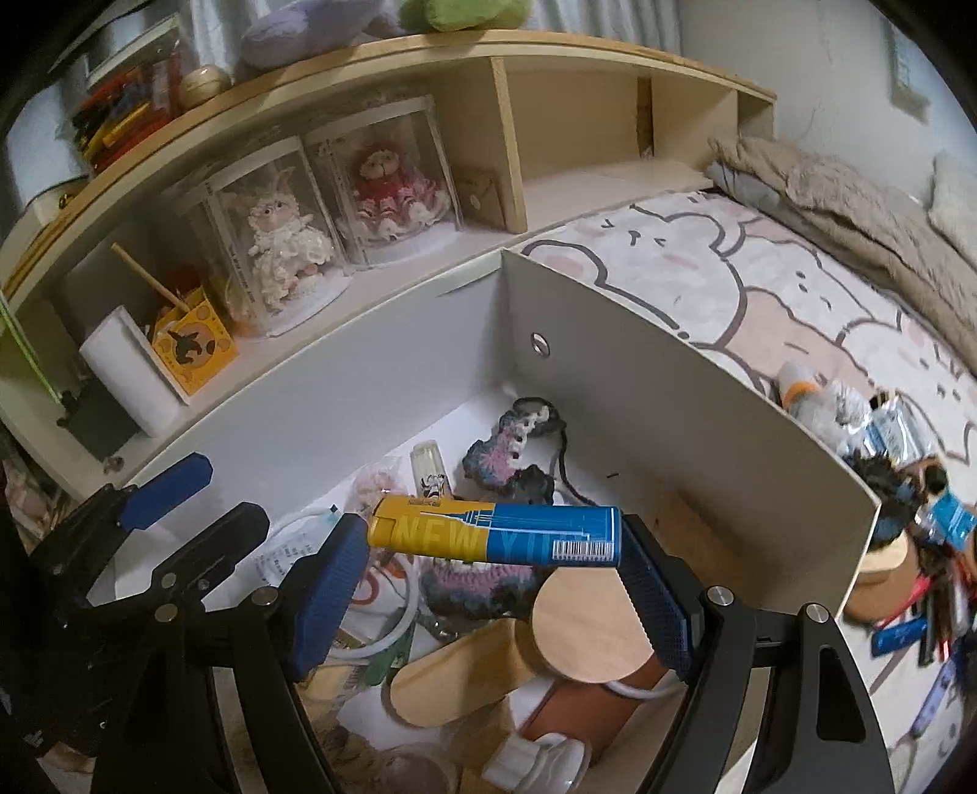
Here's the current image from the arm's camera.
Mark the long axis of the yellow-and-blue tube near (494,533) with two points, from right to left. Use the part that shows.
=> (620,541) and (369,517)
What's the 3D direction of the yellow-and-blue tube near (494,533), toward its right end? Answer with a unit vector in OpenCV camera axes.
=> x=0.97, y=0.01, z=-0.25
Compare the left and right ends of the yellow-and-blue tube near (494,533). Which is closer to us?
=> The right end
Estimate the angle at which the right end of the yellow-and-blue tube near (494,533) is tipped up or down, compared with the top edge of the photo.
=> 6° down
